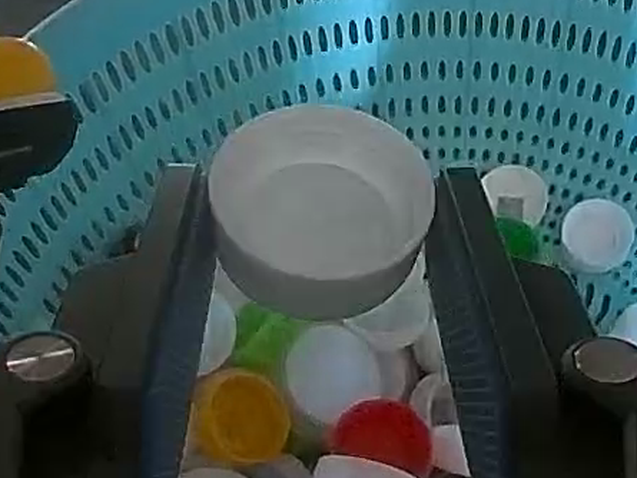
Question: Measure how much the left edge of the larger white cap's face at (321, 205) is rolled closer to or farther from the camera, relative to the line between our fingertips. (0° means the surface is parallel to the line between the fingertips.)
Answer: 0 deg

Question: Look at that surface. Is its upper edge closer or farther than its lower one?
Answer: farther

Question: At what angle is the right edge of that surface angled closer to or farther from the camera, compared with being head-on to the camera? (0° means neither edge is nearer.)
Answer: 1 deg farther

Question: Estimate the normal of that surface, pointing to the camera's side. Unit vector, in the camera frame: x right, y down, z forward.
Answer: [0.01, -0.44, -0.90]

